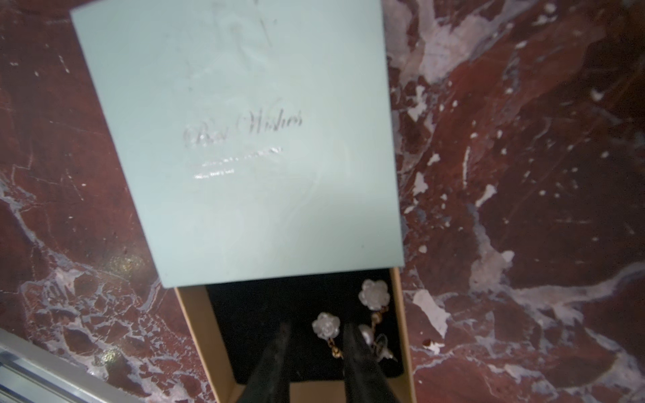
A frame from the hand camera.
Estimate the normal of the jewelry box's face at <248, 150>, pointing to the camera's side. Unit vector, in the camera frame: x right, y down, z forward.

x=-0.11, y=0.23, z=-0.97

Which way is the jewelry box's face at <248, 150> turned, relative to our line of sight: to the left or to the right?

left

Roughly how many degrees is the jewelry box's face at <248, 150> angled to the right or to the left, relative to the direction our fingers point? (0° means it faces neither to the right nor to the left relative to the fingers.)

8° left

